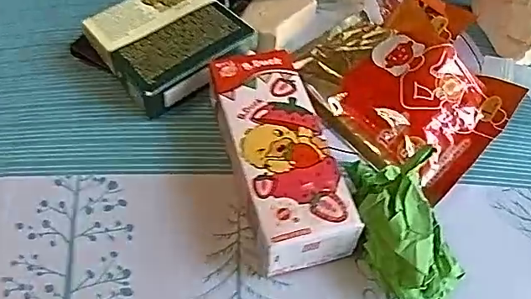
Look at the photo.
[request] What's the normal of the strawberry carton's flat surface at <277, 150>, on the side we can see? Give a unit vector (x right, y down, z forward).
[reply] (-0.01, -0.59, -0.81)
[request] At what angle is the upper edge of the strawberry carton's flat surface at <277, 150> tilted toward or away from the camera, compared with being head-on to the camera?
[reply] Away from the camera by 36°
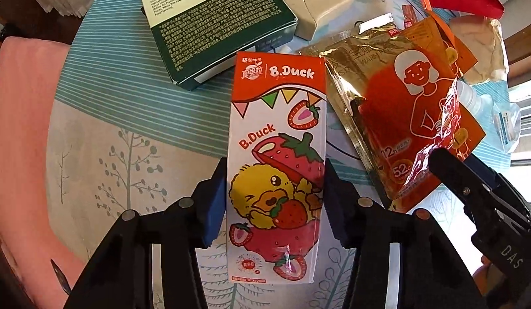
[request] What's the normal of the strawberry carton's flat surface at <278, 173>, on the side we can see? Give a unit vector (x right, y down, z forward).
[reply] (-0.03, 0.02, -1.00)
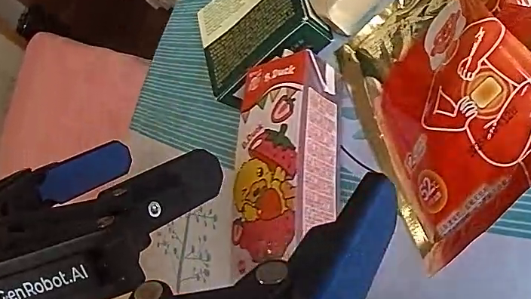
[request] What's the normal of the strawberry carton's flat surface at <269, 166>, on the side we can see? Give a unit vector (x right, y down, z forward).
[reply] (-0.70, -0.30, -0.65)
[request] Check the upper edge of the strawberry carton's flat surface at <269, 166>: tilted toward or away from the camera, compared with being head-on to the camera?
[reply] Away from the camera
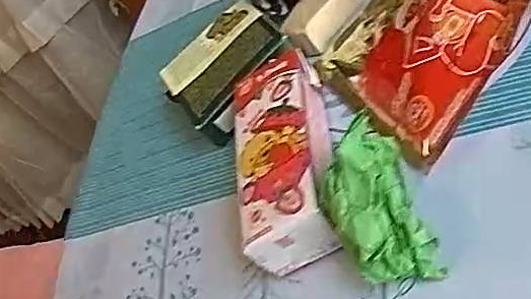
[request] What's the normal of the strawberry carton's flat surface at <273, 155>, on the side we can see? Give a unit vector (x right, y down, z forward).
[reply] (-0.58, -0.54, -0.61)
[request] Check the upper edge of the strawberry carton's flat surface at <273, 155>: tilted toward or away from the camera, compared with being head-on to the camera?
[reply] Away from the camera
